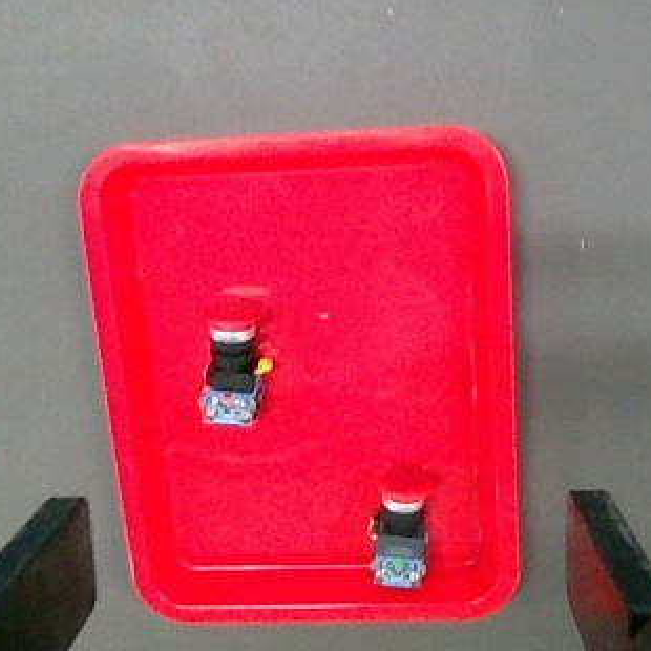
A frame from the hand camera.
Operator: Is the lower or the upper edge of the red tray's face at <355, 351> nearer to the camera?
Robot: Upper
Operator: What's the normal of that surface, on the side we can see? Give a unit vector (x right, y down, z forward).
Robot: (-0.13, 0.30, -0.94)
